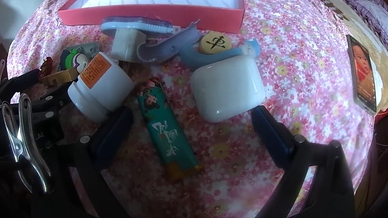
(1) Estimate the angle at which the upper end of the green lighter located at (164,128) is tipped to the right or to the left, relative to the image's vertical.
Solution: 26 degrees to the left
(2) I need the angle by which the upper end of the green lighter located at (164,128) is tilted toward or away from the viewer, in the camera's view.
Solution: 18 degrees away from the viewer
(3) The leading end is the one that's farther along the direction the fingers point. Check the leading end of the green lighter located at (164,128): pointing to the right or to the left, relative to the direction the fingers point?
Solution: to the left
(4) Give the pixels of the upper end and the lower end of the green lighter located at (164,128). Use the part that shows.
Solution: (144,80) and (189,174)
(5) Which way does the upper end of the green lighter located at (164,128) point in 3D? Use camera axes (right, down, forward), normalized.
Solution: [-0.48, -0.82, 0.31]
